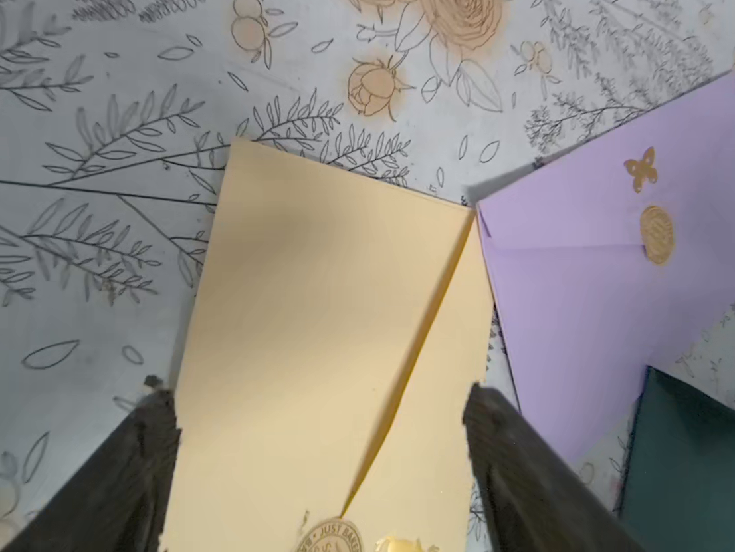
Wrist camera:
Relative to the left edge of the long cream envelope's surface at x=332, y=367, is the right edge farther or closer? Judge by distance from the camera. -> Farther.
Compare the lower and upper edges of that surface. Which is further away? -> Lower.
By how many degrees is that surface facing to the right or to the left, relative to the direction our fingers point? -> 30° right.
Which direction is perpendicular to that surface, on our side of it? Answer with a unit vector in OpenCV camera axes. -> [0.54, 0.14, -0.83]
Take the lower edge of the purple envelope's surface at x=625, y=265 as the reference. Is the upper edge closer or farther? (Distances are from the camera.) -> Closer.
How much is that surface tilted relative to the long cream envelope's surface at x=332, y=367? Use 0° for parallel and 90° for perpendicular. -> 1°.
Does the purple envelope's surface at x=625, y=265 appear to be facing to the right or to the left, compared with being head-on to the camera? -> Right.
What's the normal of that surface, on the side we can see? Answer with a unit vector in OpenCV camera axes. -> [0.55, 0.16, -0.82]
